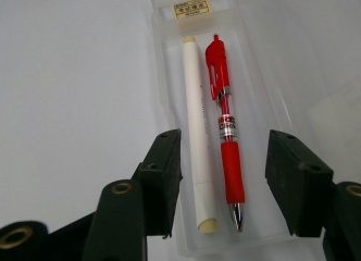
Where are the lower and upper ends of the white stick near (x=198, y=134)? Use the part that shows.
(x=208, y=233) and (x=188, y=36)
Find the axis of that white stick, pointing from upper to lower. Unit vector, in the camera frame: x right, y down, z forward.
x=0.06, y=0.91, z=-0.40
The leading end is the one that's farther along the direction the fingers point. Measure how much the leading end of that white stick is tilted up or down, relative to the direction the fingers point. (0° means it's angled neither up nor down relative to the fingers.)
49 deg up.
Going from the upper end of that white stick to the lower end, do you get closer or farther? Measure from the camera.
Closer.
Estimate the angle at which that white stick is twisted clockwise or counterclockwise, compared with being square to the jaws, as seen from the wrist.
8 deg counterclockwise.
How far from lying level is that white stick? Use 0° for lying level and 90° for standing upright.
1 deg.
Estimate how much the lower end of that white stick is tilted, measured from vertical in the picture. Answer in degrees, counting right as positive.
6
